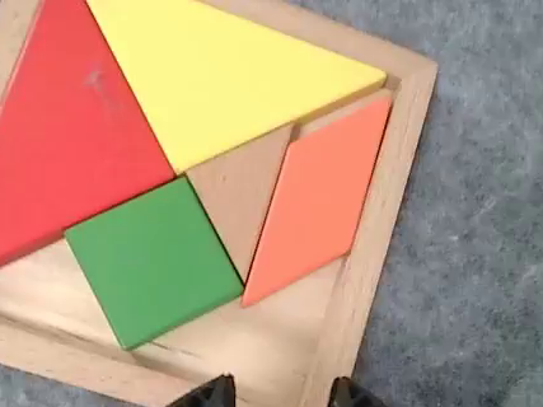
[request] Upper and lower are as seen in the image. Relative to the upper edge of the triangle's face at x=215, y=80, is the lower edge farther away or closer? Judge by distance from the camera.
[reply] closer
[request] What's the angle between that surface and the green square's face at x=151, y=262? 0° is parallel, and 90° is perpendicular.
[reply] 3°
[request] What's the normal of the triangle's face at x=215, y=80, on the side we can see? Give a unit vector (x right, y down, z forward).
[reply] [0.12, -0.22, -0.97]
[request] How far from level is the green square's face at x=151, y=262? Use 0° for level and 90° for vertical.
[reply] 0°
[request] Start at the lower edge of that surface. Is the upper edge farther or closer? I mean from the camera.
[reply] farther
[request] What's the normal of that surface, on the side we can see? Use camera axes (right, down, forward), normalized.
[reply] [0.12, -0.27, -0.96]
